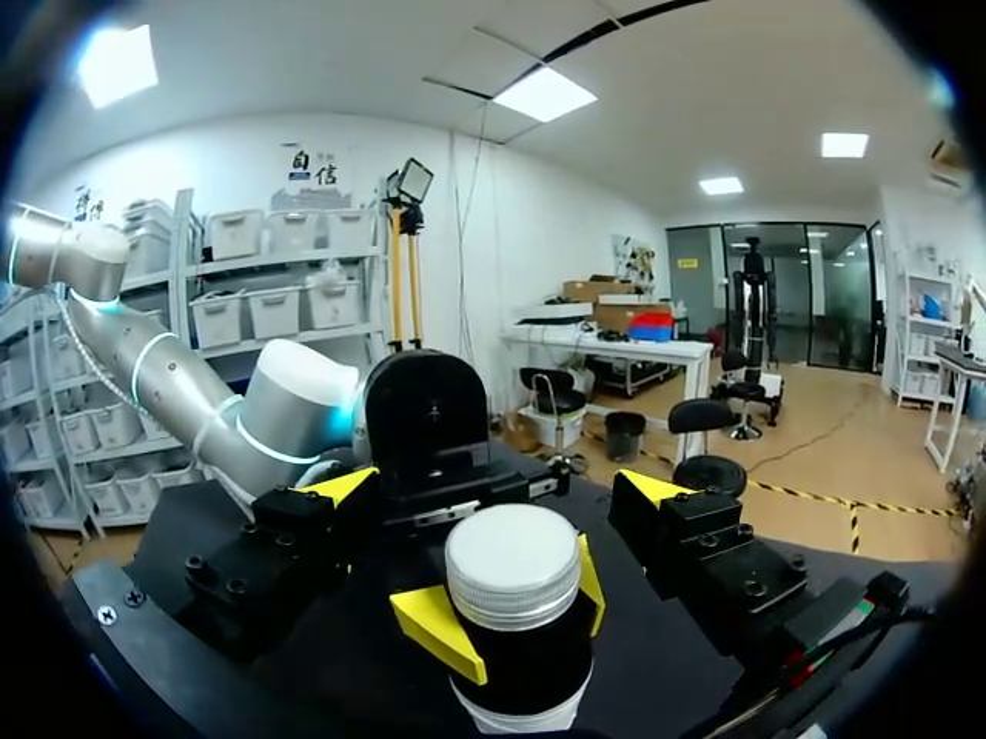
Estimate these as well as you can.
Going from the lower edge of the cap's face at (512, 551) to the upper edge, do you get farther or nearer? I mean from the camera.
farther

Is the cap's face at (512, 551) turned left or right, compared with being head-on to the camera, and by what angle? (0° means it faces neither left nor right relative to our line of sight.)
left by 1°

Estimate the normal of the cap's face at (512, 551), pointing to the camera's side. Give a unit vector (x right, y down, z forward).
x=-0.03, y=-0.95, z=-0.32

